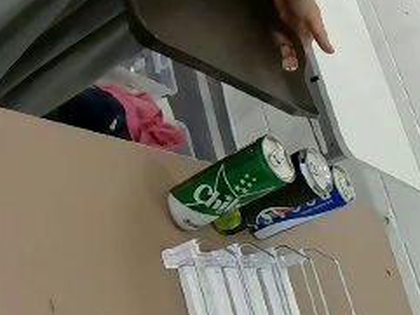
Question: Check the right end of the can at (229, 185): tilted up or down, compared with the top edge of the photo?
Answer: up

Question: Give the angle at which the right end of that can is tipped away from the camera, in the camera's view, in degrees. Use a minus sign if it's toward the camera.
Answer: -29

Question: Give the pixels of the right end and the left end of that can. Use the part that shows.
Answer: (287, 154) and (171, 216)

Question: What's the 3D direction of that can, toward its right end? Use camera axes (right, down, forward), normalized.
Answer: [0.76, -0.43, -0.48]

